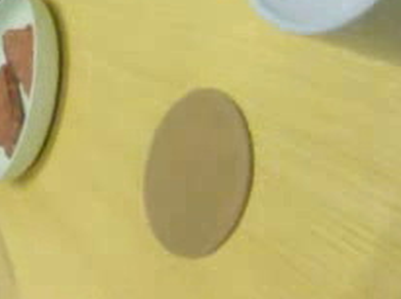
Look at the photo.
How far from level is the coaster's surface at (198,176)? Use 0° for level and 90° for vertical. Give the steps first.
Normal (right, down, forward): x=-0.81, y=-0.08, z=-0.58
Up: x=-0.80, y=-0.11, z=-0.59
Result: 2 degrees.
